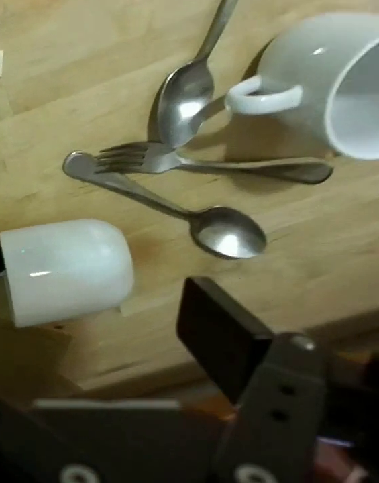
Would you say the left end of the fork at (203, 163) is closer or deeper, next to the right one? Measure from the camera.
Closer.
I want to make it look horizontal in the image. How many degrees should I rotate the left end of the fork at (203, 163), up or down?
Turn it down by 5 degrees.
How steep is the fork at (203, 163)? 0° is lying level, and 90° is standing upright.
1 degree.
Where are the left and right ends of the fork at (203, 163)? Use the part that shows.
(96, 154) and (331, 174)
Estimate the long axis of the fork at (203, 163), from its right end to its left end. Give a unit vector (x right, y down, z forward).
x=-0.88, y=-0.08, z=-0.47
